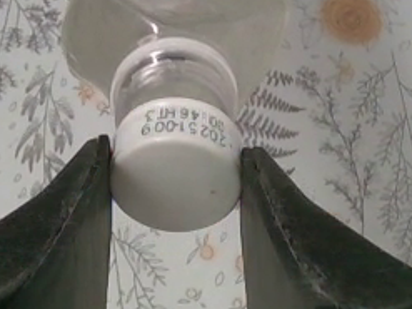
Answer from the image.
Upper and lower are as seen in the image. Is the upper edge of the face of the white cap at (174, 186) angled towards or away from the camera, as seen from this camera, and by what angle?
Towards by 41 degrees
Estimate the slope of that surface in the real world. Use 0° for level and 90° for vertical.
54 degrees
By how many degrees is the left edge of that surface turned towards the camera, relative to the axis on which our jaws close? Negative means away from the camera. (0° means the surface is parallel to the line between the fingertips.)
-1
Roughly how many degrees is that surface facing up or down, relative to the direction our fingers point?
Up by 18 degrees
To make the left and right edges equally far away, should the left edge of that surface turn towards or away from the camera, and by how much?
Turn it towards the camera by 3 degrees
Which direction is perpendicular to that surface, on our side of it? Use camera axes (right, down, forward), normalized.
(0.00, 0.63, -0.78)
